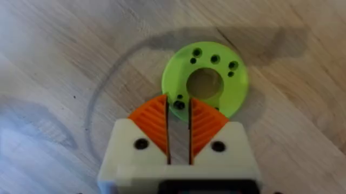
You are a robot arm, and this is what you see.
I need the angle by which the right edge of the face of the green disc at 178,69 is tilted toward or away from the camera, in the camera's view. 1° toward
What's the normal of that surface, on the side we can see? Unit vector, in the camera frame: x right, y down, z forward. (-0.05, 0.22, -0.97)
